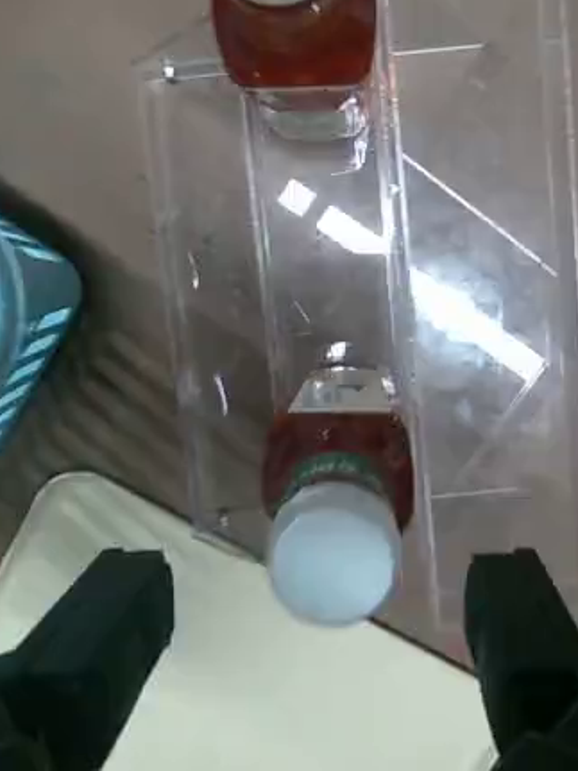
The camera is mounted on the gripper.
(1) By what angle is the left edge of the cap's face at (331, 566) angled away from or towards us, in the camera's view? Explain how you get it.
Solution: Normal (right, down, forward): [-0.12, 0.11, -0.99]
Result: away by 3°
